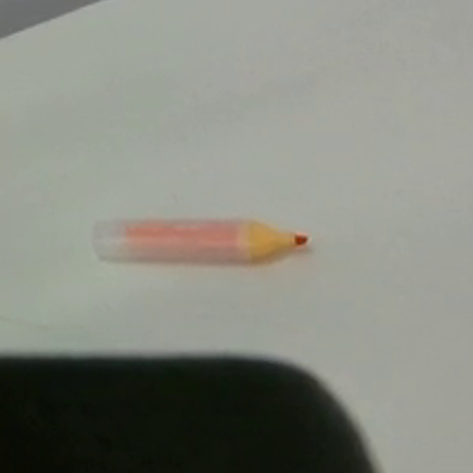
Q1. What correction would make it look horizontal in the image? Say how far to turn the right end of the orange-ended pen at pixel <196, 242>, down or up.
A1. Turn it up by 2°

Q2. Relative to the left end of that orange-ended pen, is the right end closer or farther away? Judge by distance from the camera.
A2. Closer

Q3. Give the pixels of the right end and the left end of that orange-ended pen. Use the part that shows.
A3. <306, 245> and <95, 239>

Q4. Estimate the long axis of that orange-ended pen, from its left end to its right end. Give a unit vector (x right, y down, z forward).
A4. [0.99, -0.01, -0.12]

